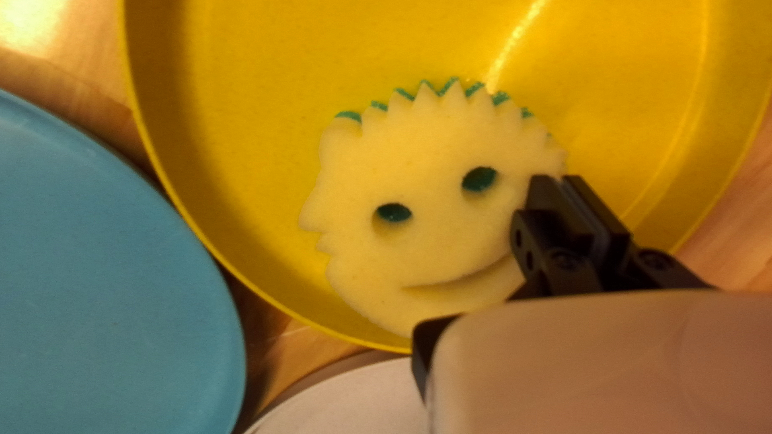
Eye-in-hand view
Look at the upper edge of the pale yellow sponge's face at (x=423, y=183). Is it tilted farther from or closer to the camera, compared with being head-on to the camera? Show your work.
Normal (right, down, forward): [0.00, 0.36, -0.93]
Result: Closer to the camera
